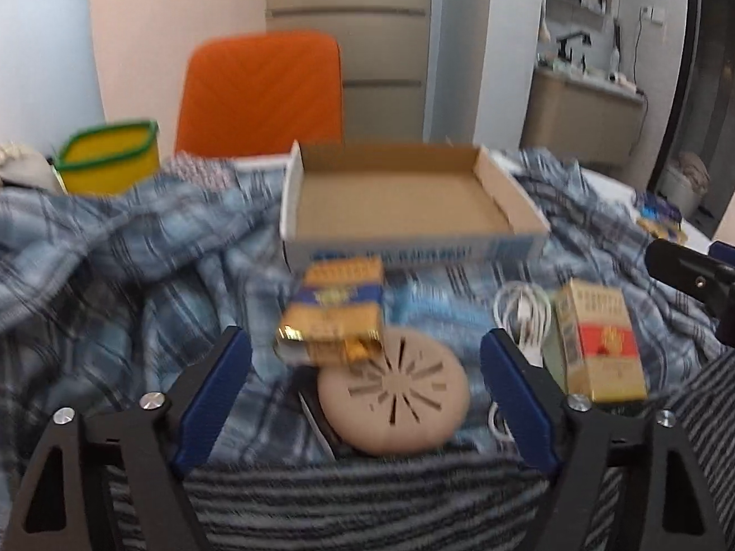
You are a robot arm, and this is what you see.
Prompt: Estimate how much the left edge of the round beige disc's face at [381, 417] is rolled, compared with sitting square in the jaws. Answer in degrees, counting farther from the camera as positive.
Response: -5

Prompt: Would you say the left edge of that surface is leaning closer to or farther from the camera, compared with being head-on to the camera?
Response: Closer to the camera.

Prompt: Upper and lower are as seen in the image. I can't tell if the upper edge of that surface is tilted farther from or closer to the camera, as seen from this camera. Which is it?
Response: Farther from the camera.

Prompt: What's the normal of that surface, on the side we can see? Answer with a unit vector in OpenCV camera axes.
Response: [0.11, -0.73, -0.68]

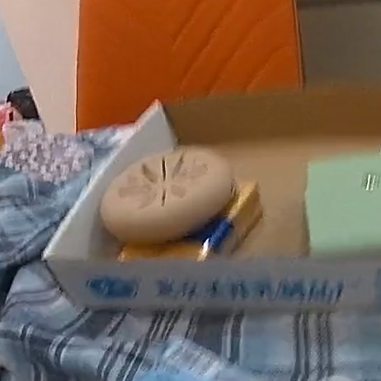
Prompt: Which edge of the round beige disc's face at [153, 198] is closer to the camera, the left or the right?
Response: The right edge.

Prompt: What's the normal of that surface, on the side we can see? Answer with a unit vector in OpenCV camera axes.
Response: [-0.28, -0.81, -0.51]

